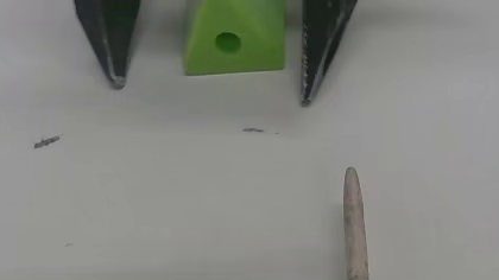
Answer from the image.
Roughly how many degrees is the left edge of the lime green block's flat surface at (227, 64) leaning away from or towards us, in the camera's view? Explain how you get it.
Normal (right, down, forward): (-0.03, 0.62, -0.78)
Result: away from us by 4 deg
